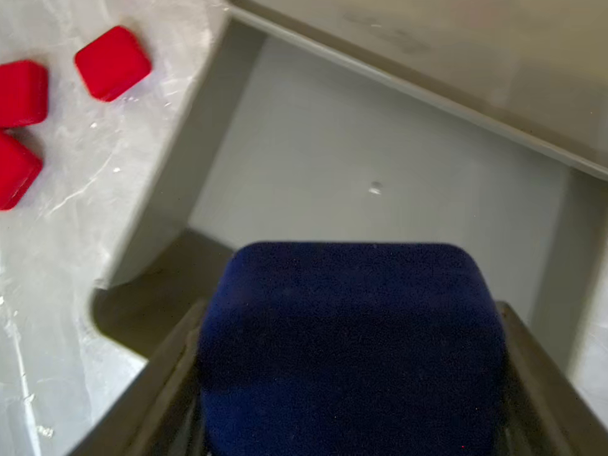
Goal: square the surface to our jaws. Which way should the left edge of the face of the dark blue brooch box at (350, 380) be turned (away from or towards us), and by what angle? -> turn it 2 deg away from us
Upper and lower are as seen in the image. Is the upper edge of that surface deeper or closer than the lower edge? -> closer
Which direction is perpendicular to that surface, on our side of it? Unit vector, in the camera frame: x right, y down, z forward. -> [-0.05, 0.30, -0.95]
